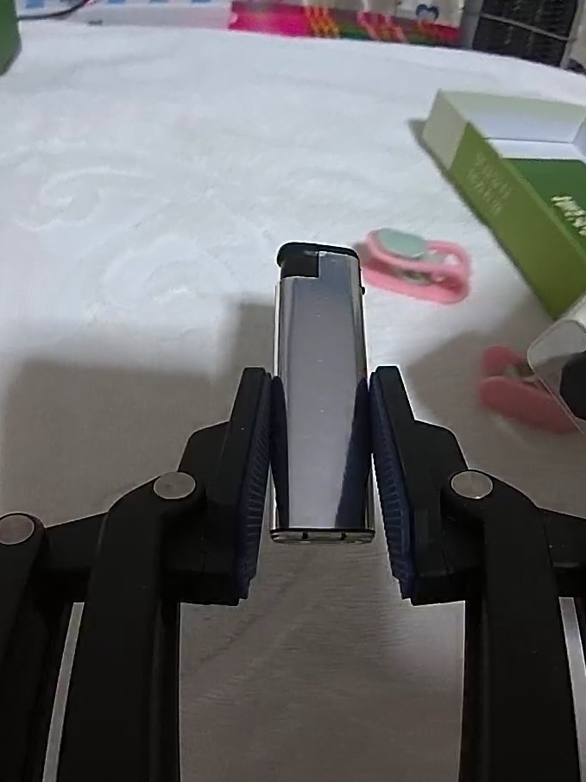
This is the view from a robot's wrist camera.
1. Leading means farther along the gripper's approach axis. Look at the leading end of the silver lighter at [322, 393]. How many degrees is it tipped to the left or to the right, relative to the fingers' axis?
0°
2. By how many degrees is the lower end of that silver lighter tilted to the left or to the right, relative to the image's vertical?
right by 1°
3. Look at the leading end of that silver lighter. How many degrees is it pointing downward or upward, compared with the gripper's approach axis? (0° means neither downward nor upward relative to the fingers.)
up by 32°
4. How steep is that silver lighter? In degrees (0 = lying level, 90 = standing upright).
5°
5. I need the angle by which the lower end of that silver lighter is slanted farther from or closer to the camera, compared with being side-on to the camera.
closer by 29°
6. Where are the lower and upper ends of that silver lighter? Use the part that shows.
[323, 543] and [319, 242]
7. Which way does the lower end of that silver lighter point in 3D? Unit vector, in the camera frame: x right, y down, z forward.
[-0.02, 0.89, -0.45]
